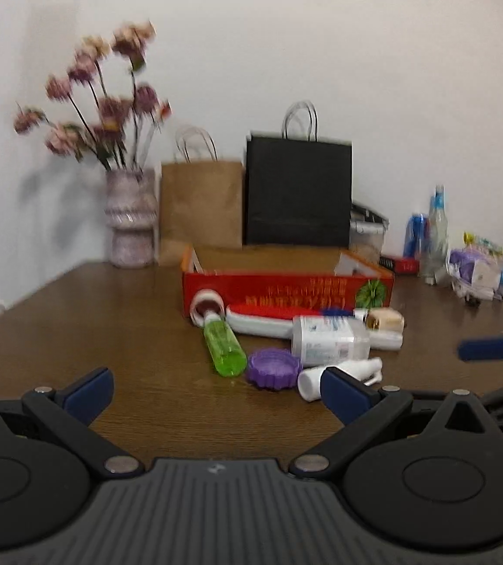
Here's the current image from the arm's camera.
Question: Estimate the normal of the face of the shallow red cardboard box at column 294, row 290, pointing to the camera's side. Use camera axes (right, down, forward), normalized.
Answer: x=0.15, y=0.28, z=-0.95

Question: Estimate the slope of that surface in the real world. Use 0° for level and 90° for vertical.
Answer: 90°

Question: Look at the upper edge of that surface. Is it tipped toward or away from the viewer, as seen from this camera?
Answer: toward

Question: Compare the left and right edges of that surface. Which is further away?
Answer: right

